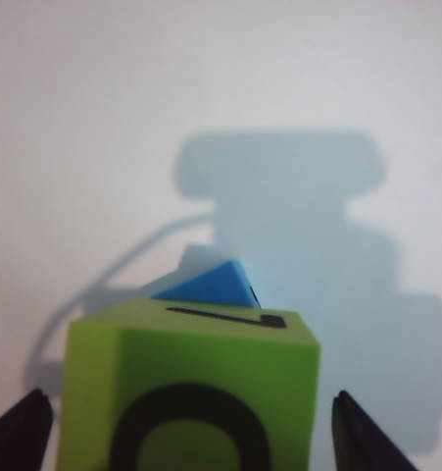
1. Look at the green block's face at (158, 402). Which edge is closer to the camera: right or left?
The right edge
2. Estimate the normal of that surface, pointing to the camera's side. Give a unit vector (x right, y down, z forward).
[-0.10, 0.00, -0.99]
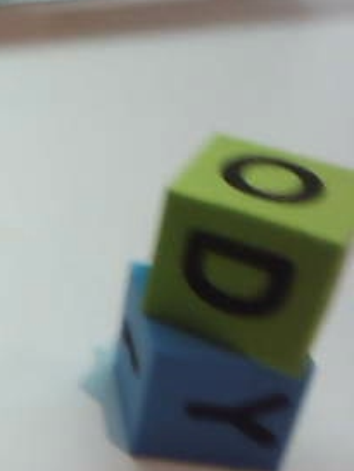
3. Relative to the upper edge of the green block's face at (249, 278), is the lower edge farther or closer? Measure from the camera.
Farther
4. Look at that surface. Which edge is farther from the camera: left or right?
The left edge
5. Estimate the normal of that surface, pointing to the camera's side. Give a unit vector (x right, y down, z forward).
[-0.32, 0.44, -0.84]
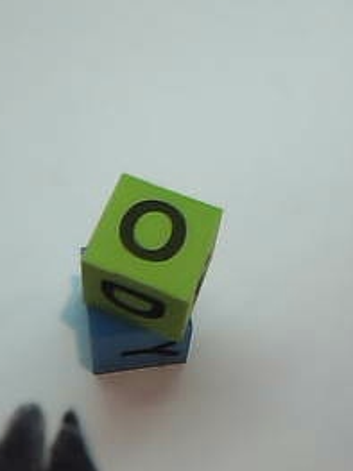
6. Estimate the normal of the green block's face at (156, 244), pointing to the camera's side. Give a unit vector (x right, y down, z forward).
[0.09, -0.44, -0.90]
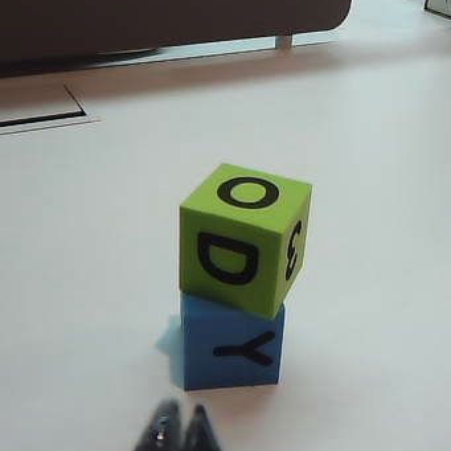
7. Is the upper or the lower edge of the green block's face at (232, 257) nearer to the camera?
The upper edge
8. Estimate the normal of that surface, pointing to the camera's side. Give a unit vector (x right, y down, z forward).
[-0.39, 0.49, -0.78]
